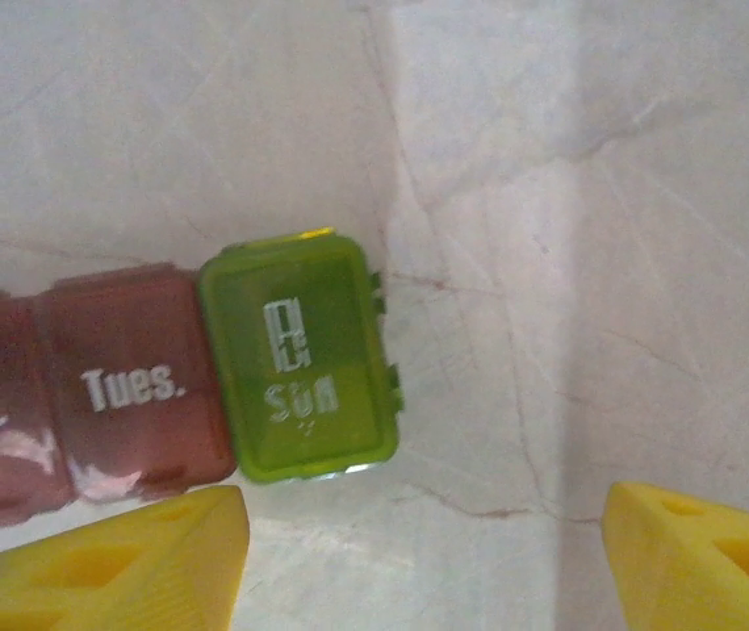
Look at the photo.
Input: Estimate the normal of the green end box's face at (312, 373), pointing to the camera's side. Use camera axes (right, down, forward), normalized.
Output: [-0.02, 0.14, -0.99]
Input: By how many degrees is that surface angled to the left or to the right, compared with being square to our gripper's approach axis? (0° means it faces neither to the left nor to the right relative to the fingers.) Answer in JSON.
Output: {"direction": "right", "degrees": 4}
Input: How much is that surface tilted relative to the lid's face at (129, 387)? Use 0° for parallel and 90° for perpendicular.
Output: 1°.
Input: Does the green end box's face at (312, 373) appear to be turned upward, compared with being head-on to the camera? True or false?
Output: False.
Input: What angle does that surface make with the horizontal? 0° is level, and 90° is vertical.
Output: 2°.
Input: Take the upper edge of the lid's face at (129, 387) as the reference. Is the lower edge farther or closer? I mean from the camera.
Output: Farther.
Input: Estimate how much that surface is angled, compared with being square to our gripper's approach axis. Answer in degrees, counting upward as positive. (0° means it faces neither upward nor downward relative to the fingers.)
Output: 18
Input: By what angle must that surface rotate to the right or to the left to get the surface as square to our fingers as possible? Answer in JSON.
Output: {"turn": "left", "degrees": 5}
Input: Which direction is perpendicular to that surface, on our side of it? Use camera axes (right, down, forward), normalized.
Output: [0.00, 0.14, -0.99]
